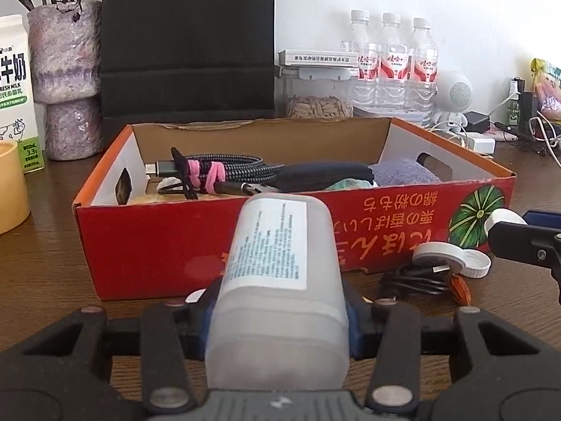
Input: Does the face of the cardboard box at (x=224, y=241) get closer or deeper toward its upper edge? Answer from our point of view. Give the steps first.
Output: Normal (right, down, forward): [0.22, 0.46, -0.86]
Result: closer
